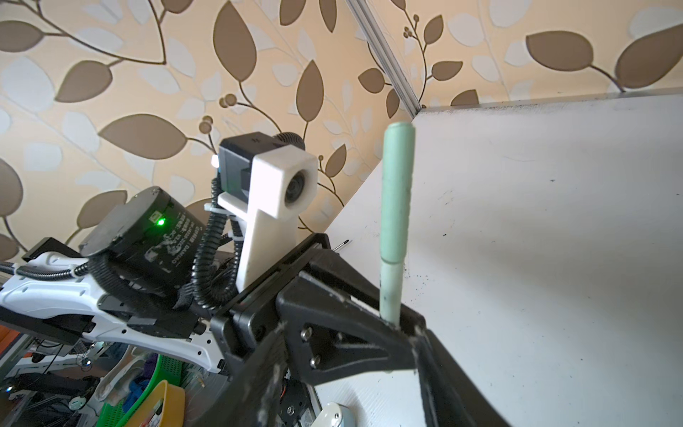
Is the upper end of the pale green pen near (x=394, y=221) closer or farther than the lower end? Closer
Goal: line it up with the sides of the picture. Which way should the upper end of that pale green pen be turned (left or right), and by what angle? Turn it 3 degrees left
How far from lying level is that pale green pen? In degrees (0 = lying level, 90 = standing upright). 51 degrees
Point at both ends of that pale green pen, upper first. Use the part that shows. (x=400, y=122) and (x=389, y=324)
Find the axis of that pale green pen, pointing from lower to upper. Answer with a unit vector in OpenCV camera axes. (-0.04, -0.90, -0.44)
